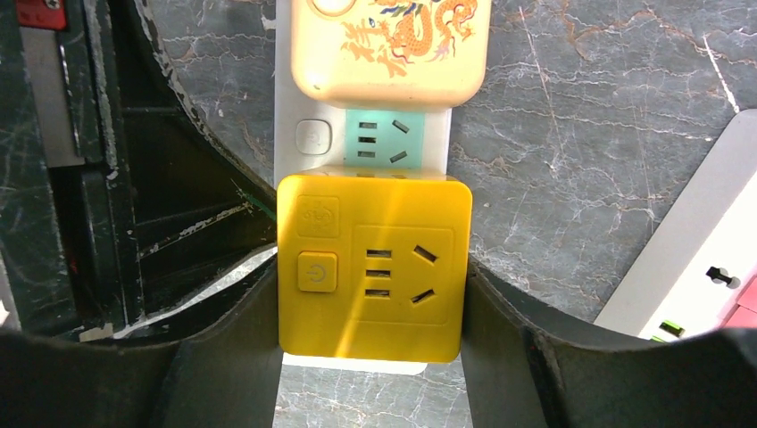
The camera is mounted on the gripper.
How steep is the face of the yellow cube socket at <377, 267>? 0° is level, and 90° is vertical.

3°.

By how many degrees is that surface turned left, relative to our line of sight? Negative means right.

1

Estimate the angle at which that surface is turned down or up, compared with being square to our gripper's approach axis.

Up by 42°.

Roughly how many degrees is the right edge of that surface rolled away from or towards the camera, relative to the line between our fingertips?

Towards by 1°.

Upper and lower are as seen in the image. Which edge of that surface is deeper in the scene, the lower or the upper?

Lower.

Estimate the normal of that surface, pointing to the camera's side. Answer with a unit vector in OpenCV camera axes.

(-0.01, 0.15, -0.99)

